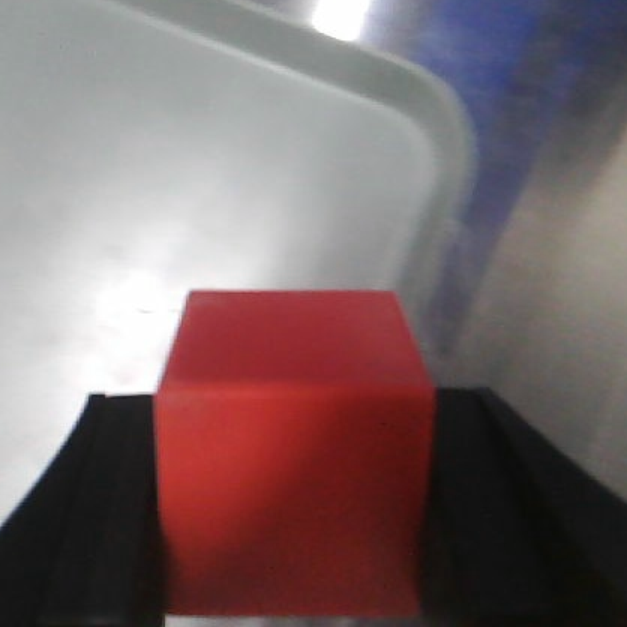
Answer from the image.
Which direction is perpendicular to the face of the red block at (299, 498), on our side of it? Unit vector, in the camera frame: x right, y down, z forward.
x=0.08, y=0.36, z=-0.93
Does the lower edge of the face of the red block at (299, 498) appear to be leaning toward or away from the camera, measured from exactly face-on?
Away
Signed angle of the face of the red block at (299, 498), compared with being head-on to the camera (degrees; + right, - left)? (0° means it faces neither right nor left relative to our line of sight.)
5
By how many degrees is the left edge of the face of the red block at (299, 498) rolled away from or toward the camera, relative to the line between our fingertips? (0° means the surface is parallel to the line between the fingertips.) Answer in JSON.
{"direction": "toward", "degrees": 2}
